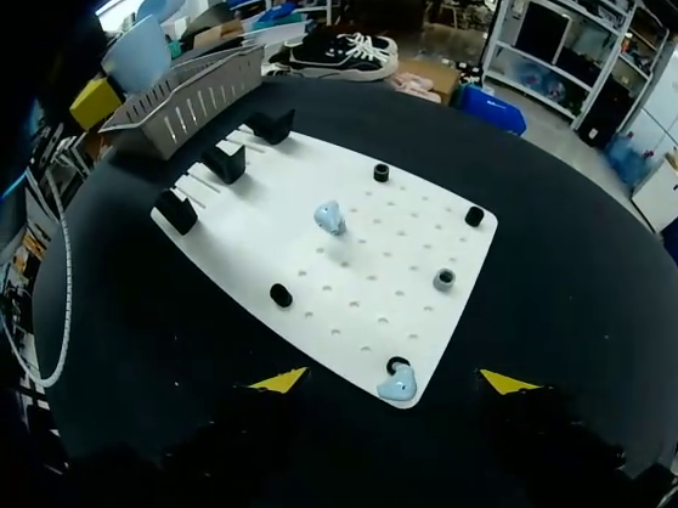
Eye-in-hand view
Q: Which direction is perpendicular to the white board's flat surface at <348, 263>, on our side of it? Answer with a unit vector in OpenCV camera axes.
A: (-0.11, -0.49, -0.86)
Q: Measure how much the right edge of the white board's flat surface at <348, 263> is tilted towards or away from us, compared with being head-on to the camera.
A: 5° towards
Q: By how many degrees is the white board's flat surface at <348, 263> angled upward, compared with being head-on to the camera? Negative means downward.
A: 28
